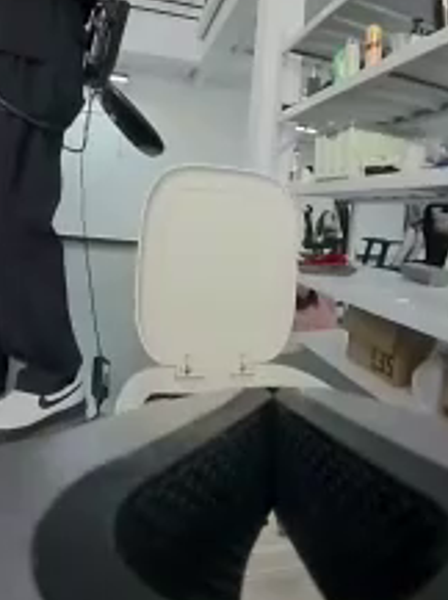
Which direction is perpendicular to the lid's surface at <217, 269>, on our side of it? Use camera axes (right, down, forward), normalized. x=0.21, y=0.12, z=-0.97
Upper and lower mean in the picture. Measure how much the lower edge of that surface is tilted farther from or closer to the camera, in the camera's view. Farther by 3 degrees
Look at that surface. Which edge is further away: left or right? Right
